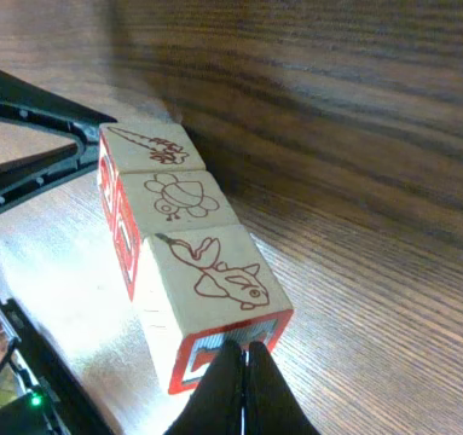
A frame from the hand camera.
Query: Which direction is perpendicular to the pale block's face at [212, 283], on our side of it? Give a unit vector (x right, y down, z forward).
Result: (0.20, -0.75, -0.63)
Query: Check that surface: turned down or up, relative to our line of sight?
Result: up
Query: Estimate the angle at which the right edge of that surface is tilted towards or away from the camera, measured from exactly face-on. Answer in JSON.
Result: {"direction": "away", "degrees": 12}
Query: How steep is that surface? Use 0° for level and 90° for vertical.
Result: 88 deg
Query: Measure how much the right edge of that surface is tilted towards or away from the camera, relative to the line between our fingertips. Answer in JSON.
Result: {"direction": "away", "degrees": 12}
